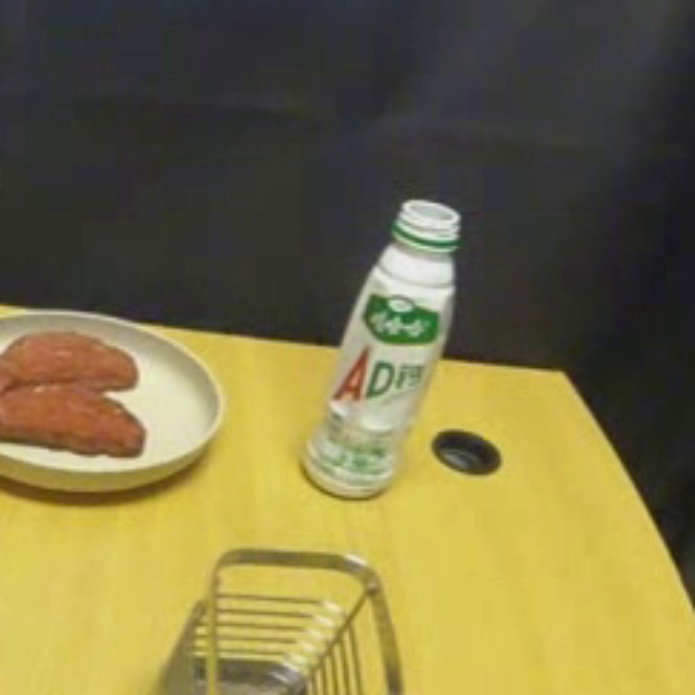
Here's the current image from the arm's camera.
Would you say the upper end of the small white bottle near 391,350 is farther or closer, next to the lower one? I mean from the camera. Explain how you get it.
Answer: Ends: upper 430,201; lower 338,495
Axis, lower to upper (right, down, forward): [0.25, -0.92, -0.31]
Result: closer
